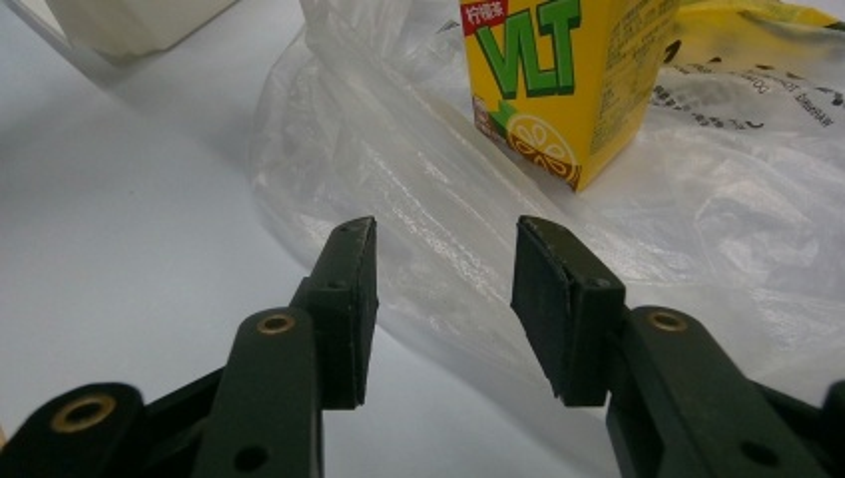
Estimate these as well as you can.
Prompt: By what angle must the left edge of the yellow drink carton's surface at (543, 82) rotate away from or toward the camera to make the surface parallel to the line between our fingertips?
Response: turn it toward the camera by 46°

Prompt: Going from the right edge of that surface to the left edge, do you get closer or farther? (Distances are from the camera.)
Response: farther

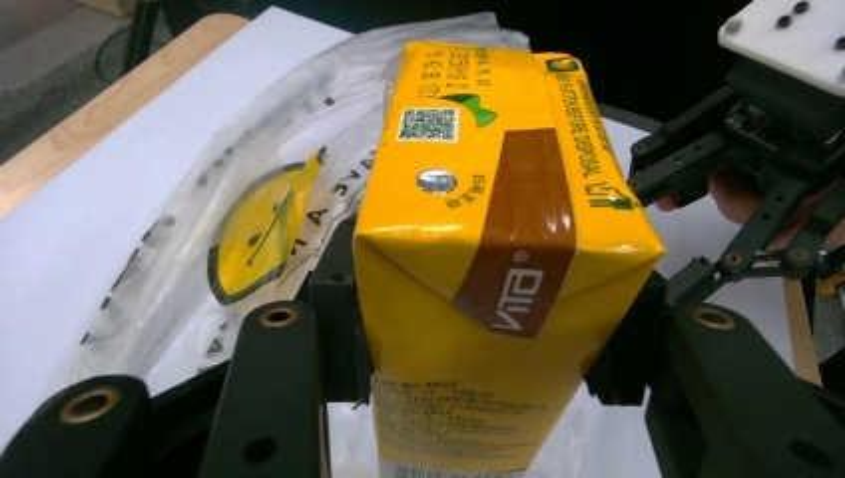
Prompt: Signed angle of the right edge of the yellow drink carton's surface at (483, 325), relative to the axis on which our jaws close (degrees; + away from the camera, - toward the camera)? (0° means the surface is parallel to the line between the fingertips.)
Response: -3

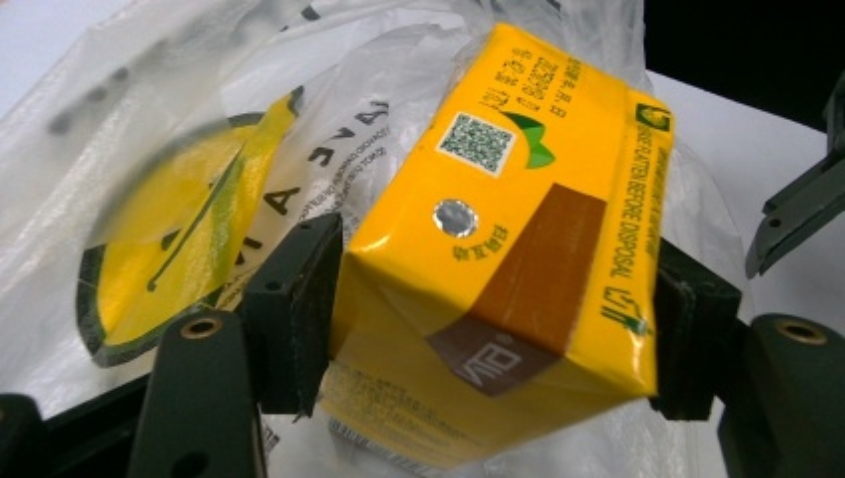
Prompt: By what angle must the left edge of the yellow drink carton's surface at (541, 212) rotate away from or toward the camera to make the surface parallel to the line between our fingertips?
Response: turn it away from the camera by 10°

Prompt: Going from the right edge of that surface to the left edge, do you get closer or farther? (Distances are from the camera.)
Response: closer

